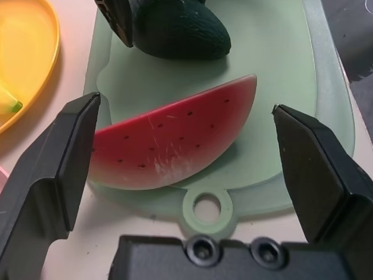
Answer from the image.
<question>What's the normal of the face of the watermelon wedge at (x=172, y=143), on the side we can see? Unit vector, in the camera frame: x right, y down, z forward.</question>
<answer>x=0.25, y=0.63, z=-0.74</answer>
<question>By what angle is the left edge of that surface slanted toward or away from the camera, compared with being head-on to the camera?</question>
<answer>16° toward.</answer>
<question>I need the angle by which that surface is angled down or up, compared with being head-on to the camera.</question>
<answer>41° down.</answer>
